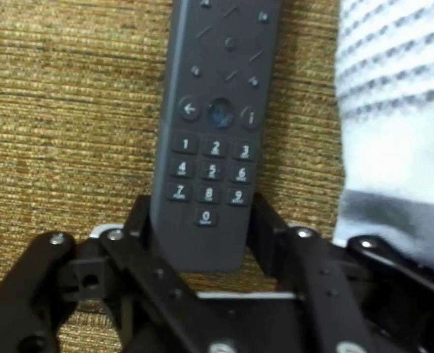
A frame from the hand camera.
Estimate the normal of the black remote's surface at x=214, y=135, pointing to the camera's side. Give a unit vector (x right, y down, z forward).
[0.32, 0.06, -0.94]
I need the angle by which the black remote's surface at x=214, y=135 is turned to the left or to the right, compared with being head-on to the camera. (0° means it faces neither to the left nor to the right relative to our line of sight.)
To the right by 18 degrees.
